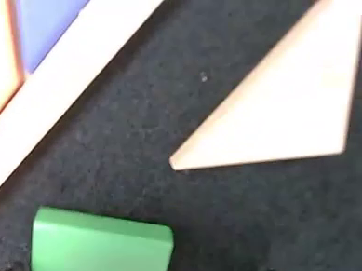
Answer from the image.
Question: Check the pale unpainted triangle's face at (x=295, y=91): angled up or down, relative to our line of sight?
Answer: Down.

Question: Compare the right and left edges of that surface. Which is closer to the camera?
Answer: Left.

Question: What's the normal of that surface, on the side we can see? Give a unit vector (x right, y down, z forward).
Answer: [0.13, 0.28, -0.95]

